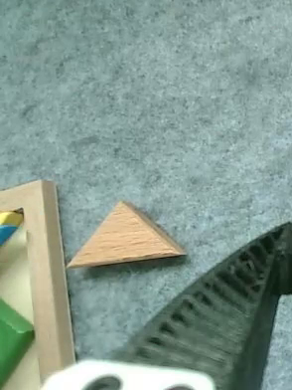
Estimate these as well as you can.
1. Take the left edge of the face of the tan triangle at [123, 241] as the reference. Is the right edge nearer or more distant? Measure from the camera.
Nearer
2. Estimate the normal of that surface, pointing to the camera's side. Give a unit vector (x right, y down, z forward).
x=-0.47, y=-0.14, z=-0.87
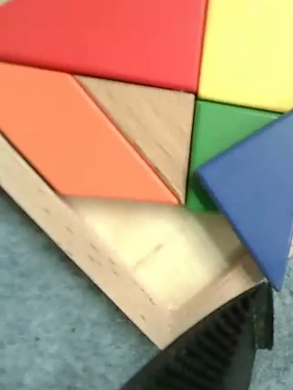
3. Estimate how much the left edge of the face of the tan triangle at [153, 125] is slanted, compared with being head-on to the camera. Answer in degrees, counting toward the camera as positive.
-6
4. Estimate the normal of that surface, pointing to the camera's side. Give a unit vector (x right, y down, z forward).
x=-0.13, y=0.06, z=-0.99
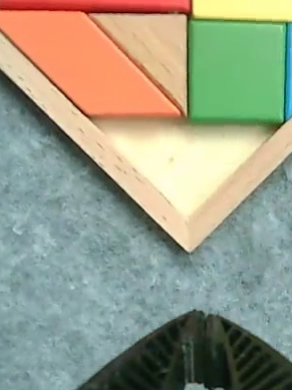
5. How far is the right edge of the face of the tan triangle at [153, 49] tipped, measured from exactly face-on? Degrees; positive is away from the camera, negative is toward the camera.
-6
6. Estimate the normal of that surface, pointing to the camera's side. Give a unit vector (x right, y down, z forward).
x=-0.13, y=0.03, z=-0.99
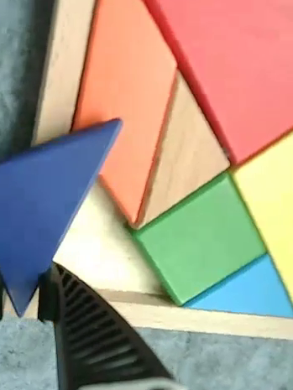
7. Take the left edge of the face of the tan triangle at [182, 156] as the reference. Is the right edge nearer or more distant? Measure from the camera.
More distant
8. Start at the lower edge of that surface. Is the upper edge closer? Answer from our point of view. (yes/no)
Yes
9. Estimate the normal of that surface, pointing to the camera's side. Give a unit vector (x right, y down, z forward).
x=0.42, y=0.28, z=-0.86
